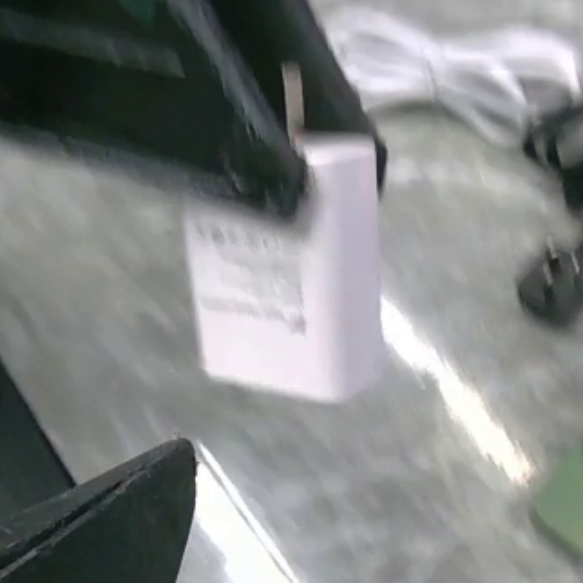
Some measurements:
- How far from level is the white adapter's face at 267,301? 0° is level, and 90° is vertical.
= 45 deg.
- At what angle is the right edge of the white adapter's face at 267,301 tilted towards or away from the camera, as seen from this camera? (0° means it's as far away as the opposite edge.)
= 35 deg towards.
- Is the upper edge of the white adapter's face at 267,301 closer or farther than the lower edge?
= Closer.
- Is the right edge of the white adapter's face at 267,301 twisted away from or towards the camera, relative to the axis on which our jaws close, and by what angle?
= 22 deg towards.
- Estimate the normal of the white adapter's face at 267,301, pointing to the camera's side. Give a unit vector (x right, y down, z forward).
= x=-0.53, y=0.29, z=-0.80
